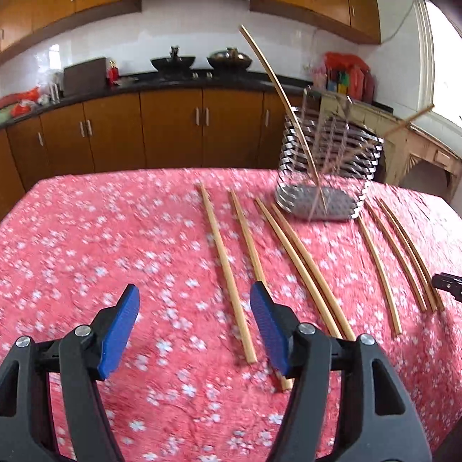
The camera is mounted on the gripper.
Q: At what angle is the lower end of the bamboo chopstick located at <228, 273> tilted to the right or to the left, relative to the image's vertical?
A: 16 deg right
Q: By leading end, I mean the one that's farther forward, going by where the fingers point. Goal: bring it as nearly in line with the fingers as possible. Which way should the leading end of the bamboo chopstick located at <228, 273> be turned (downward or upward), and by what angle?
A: Turn it 24 deg down
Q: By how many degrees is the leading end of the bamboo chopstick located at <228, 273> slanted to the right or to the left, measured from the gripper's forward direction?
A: 7 deg left
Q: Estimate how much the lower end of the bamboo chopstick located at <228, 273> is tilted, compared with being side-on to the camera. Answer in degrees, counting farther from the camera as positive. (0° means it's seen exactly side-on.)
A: -46
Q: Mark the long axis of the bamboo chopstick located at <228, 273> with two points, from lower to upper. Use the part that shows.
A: <252, 363> and <201, 183>
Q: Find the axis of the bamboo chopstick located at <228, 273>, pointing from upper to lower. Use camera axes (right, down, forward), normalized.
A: [0.24, 0.64, -0.73]
